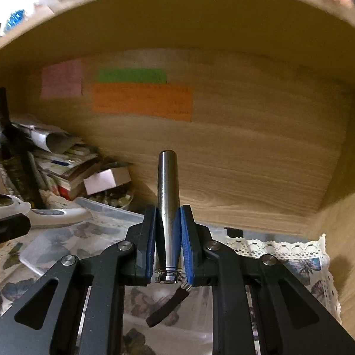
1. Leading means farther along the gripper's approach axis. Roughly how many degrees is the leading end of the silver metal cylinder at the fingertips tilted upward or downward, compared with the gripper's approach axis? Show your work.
Ends: upper (167, 150); lower (169, 283)
Axis, lower to upper (right, down, forward): x=-0.04, y=-0.77, z=0.63
Fingers: x=-0.06, y=-0.31, z=0.95
Result: Upward by 33 degrees
